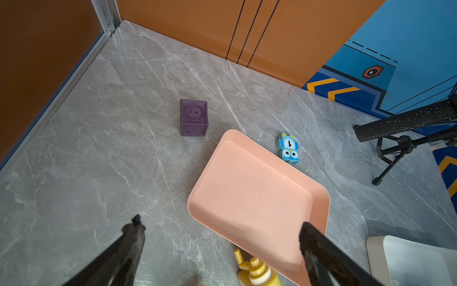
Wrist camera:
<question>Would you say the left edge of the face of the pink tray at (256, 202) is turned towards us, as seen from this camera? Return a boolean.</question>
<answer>True</answer>
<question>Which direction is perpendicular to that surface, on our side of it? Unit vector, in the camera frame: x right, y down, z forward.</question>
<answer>[0.28, -0.37, -0.89]</answer>
